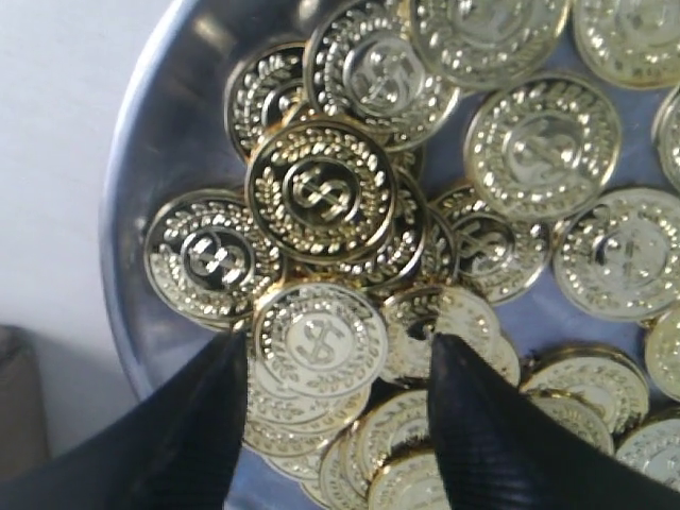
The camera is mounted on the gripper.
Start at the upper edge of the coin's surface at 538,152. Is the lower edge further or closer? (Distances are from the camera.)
Further.
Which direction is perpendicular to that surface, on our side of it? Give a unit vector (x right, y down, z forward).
x=-0.06, y=0.37, z=-0.93
